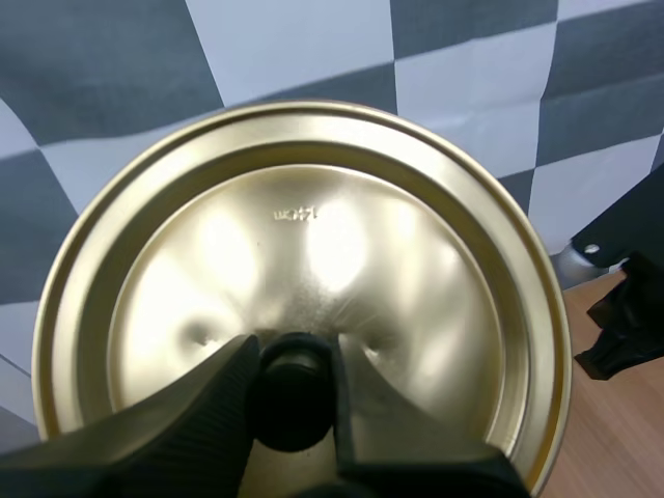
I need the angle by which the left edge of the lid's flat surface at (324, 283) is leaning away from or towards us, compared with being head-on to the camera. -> Away by 1 deg.
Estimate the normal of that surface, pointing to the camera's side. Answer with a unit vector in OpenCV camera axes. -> (0.00, -0.11, -0.99)
